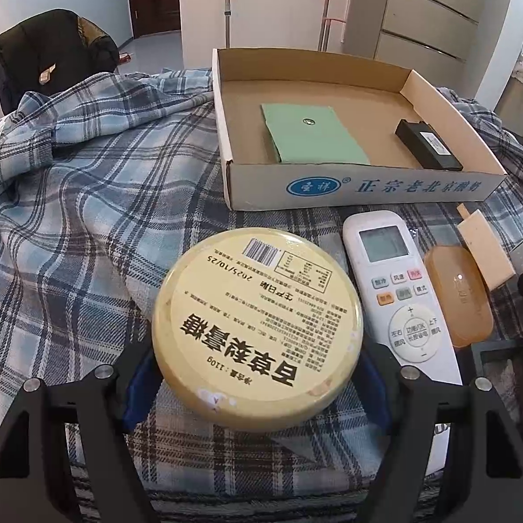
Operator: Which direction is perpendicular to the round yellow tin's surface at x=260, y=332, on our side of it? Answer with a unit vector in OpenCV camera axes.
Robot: (0.11, -0.53, -0.84)
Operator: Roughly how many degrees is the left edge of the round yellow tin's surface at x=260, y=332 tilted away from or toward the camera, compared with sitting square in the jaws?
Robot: Toward by 5 deg.
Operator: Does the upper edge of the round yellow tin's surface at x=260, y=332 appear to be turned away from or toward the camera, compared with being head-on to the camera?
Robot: Away.
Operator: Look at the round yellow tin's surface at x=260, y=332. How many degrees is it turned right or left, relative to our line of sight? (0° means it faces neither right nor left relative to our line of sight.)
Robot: Right by 6 deg.
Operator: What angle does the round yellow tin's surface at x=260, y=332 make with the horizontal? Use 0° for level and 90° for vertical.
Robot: 4 deg.
